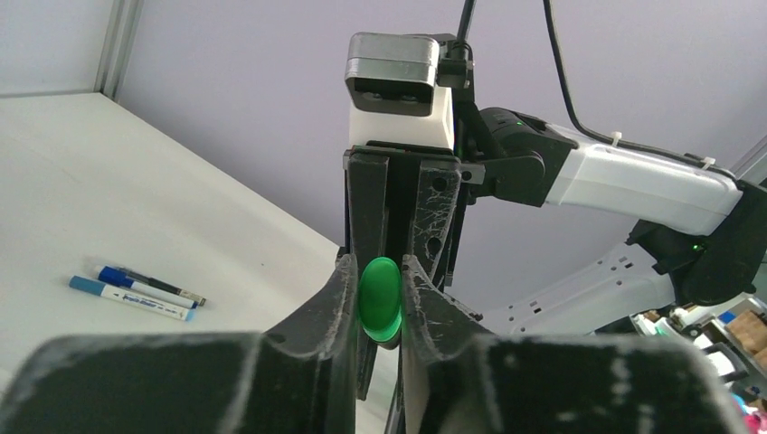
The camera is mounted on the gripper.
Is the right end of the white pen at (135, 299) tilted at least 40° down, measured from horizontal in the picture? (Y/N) N
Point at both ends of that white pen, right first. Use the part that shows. (193, 316) and (70, 280)
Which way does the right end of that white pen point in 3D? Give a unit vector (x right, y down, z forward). x=0.86, y=0.39, z=0.34
